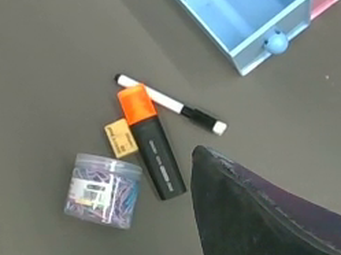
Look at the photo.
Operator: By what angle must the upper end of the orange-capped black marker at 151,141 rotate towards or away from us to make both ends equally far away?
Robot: turn it towards us by 6°
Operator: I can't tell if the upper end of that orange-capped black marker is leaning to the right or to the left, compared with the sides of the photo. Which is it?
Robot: left
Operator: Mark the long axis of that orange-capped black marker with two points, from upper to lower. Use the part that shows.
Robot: 129,87 and 174,196
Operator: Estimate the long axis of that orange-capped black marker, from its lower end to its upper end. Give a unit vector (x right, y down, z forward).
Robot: x=-0.38, y=-0.92, z=0.12
